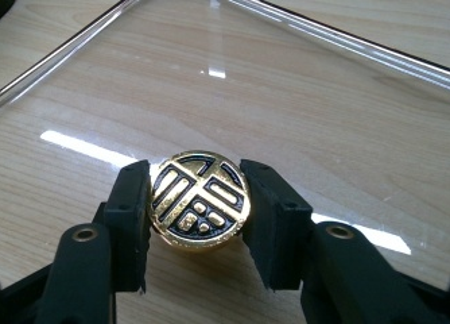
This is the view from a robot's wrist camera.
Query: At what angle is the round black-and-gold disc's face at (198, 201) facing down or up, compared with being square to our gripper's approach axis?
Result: 45° up.
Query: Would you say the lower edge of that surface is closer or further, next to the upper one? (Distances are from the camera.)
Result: Closer.
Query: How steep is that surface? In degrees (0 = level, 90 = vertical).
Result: 3°.
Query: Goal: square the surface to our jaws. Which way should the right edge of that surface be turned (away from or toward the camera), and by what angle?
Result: Turn it 7° away from the camera.
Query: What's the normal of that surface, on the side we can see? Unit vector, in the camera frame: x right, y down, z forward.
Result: (0.05, -0.45, -0.89)
